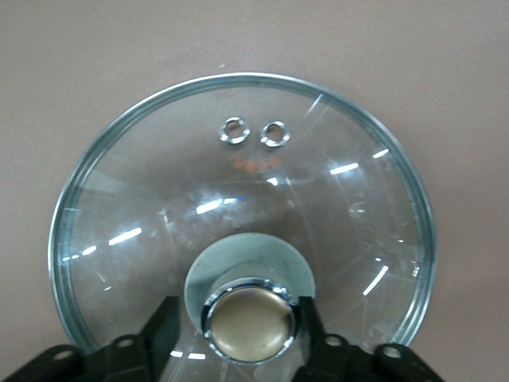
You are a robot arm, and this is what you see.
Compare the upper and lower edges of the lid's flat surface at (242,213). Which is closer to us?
upper

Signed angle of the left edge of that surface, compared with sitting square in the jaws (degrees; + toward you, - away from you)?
3

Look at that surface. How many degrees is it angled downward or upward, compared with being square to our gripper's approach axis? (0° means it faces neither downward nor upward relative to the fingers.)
5° down

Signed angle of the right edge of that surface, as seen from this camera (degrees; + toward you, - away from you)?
0

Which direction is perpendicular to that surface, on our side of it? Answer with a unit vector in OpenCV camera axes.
x=0.05, y=0.16, z=-0.99

